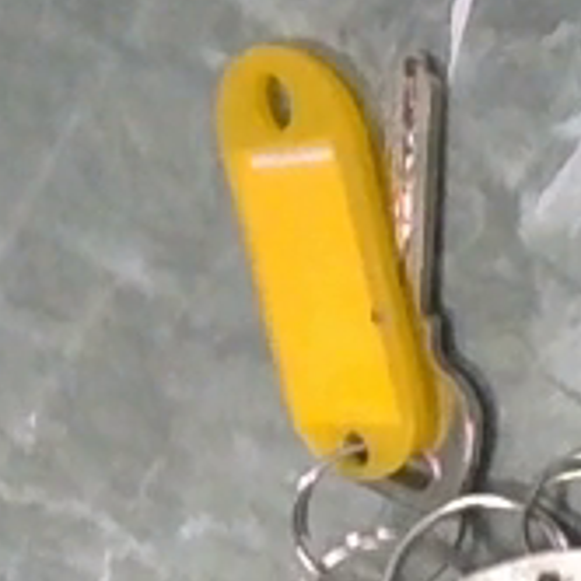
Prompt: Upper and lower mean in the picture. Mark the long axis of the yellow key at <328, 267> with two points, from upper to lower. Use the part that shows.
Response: <267, 45> and <387, 476>

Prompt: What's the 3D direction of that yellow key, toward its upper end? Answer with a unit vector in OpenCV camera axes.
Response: [-0.23, -0.97, -0.08]

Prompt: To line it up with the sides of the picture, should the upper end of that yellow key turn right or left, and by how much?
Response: Turn it 16 deg right.

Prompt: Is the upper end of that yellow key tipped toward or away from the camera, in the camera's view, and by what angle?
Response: 4 deg toward.

